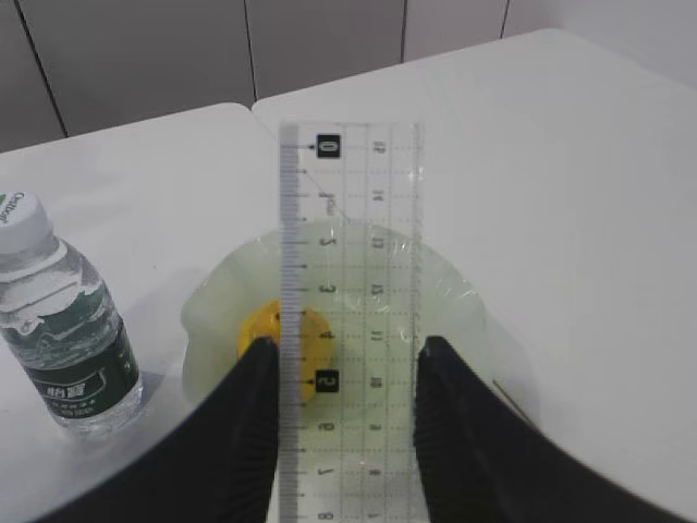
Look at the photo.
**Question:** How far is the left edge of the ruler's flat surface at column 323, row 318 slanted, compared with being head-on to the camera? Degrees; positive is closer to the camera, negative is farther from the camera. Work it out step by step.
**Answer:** Normal (right, down, forward): x=0.12, y=0.06, z=-0.99
Result: 4

